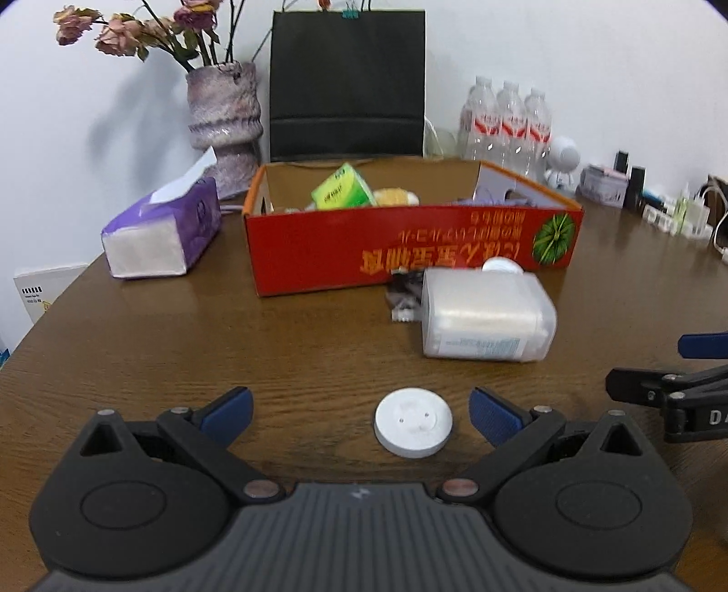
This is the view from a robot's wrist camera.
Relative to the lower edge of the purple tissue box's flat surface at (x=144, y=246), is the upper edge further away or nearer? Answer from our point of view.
nearer
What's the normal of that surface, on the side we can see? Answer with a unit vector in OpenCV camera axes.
(0.10, 0.54, -0.83)
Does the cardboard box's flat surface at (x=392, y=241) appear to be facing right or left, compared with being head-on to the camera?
right
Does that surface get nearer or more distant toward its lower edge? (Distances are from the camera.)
more distant
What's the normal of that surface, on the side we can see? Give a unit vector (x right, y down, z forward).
(0.21, 0.57, -0.80)
